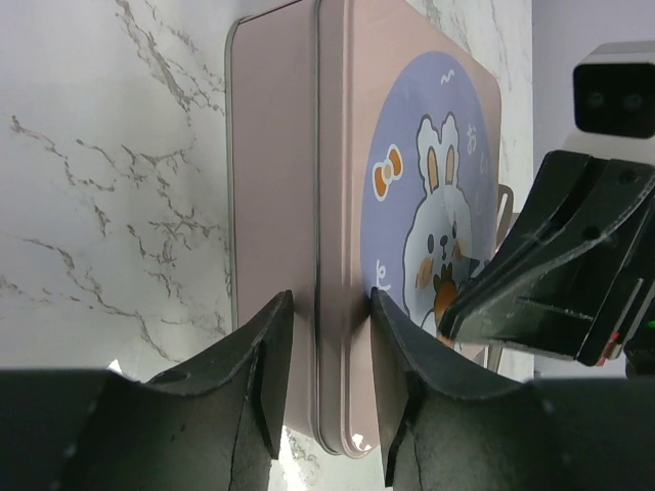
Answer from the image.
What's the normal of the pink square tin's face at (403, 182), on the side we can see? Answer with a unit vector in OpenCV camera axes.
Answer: (0.78, 0.09, -0.62)
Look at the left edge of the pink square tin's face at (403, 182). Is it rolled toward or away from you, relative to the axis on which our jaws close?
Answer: Toward.
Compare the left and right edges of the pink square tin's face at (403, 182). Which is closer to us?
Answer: Left.
